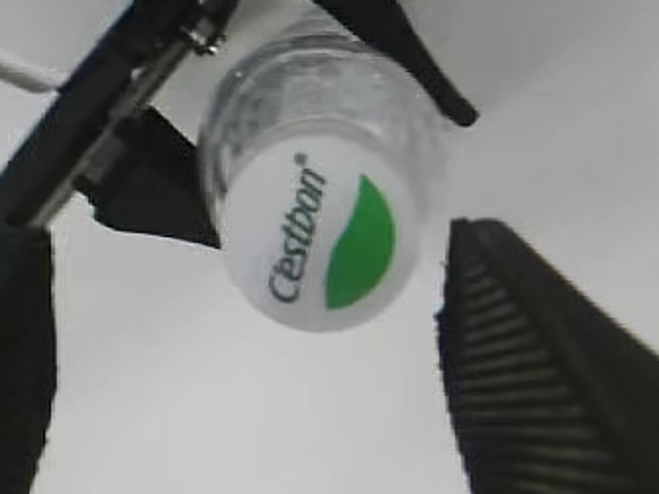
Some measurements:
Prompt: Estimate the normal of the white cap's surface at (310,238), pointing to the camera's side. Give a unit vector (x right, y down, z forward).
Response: (0.00, 0.20, -0.98)

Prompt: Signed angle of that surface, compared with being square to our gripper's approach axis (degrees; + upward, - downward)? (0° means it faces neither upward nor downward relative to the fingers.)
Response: 22

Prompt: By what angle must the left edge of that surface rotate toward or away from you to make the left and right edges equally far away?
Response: turn it 1 deg toward me

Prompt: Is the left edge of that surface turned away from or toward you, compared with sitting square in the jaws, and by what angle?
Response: 5 deg away

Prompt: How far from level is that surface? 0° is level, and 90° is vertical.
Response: 3 deg

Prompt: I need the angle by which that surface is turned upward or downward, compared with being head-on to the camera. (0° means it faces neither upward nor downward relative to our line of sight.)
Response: 11 deg down

